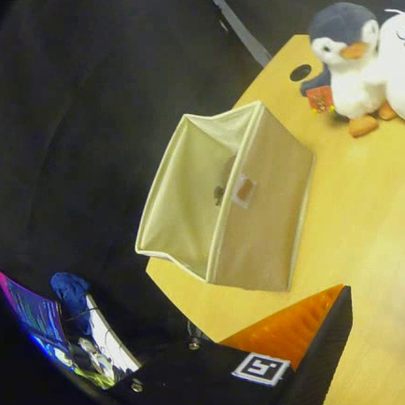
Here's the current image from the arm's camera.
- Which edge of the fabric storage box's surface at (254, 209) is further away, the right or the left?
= Right.
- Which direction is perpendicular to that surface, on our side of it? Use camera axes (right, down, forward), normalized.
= x=0.65, y=0.07, z=-0.76
